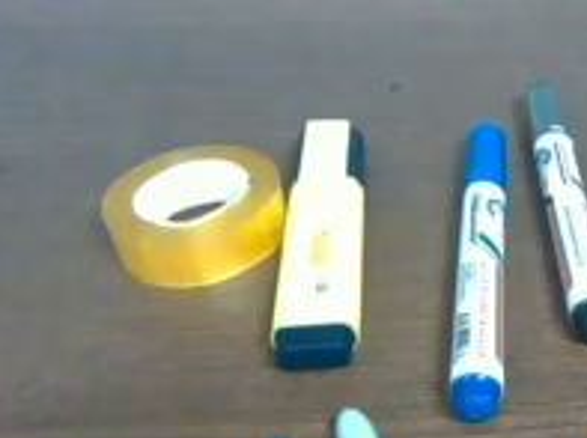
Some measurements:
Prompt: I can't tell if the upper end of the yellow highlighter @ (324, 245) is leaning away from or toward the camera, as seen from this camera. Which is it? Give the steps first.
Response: Ends: upper (338, 119); lower (312, 370)
Axis, lower to upper (right, down, forward): (0.10, -0.63, 0.77)
Result: away from the camera

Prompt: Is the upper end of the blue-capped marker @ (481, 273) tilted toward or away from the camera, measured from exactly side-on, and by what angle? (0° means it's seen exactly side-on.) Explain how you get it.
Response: Ends: upper (486, 123); lower (476, 421)
Axis, lower to upper (right, down, forward): (0.16, -0.63, 0.76)
Result: 49 degrees away from the camera

